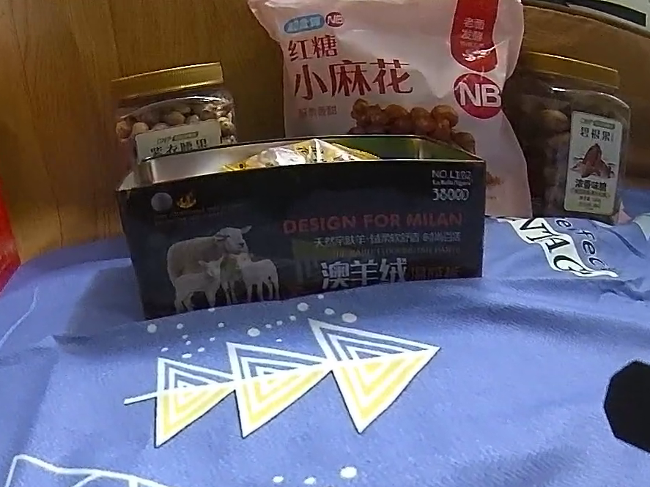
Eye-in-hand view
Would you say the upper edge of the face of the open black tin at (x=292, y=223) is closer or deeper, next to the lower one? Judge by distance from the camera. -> Closer.
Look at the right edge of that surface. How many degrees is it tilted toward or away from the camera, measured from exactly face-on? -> Away by 8 deg.
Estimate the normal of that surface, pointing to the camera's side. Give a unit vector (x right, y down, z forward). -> [0.18, 0.30, -0.94]
